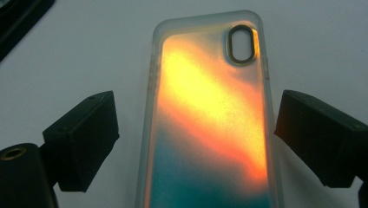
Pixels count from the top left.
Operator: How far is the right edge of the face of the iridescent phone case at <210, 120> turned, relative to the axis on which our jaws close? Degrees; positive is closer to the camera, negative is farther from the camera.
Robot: 11
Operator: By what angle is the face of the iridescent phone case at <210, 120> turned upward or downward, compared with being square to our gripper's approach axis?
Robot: 39 degrees upward
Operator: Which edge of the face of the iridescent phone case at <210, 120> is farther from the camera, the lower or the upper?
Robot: the upper edge
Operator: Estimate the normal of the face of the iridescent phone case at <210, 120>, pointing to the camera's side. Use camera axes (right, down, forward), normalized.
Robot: x=-0.17, y=-0.35, z=-0.92
